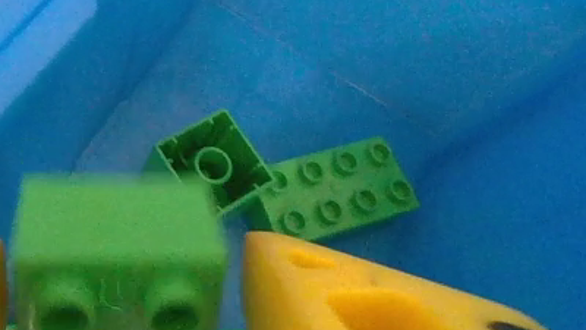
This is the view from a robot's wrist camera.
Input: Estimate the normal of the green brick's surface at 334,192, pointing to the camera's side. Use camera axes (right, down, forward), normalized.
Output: [0.39, -0.31, -0.87]
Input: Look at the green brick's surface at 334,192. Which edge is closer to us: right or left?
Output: left
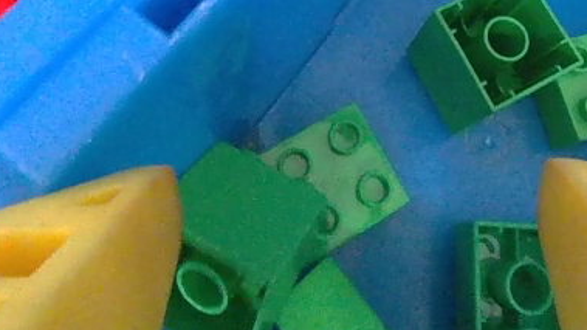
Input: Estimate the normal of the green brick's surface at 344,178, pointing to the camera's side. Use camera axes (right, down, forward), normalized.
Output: [0.12, -0.06, -0.99]
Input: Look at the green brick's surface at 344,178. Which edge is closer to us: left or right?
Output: left
